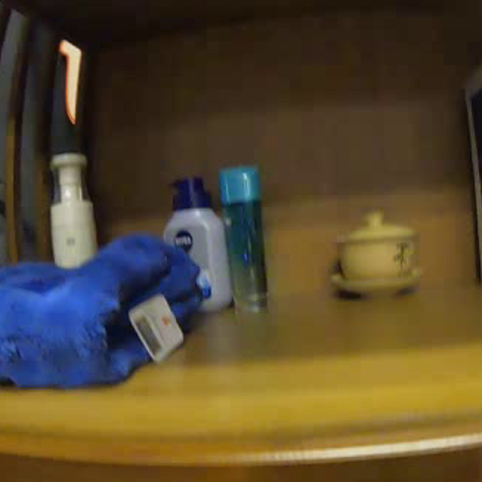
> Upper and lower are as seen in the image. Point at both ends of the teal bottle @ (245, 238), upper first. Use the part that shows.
(239, 166) and (252, 310)
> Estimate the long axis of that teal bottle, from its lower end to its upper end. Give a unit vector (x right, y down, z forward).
[-0.09, -0.99, -0.08]
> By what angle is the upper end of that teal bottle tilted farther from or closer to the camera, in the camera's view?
closer by 4 degrees
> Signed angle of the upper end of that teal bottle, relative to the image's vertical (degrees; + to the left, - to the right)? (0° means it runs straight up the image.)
5
